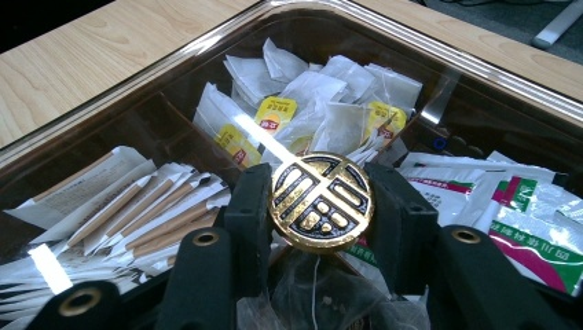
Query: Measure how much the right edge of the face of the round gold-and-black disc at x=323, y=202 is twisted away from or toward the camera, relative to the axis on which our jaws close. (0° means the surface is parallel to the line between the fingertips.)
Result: 5° toward the camera
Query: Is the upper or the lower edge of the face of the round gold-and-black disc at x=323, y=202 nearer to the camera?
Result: The lower edge
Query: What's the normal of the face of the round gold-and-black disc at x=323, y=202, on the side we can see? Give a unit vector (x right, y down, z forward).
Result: [-0.09, -0.62, -0.78]
